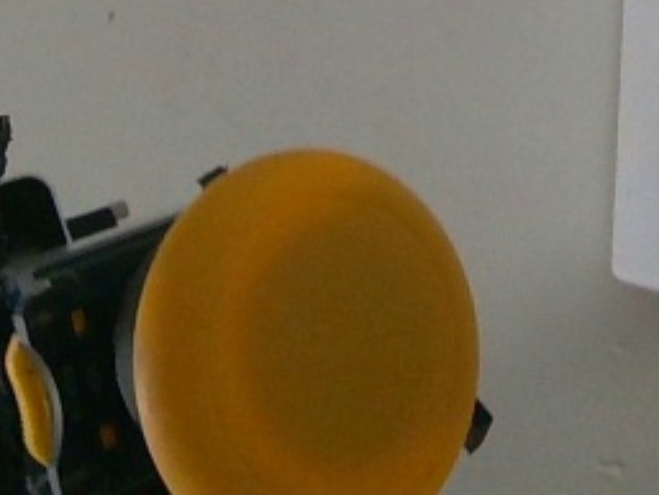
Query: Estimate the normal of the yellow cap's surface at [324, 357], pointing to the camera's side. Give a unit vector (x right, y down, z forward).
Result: [0.25, 0.01, -0.97]
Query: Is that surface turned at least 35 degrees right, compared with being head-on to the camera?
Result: no
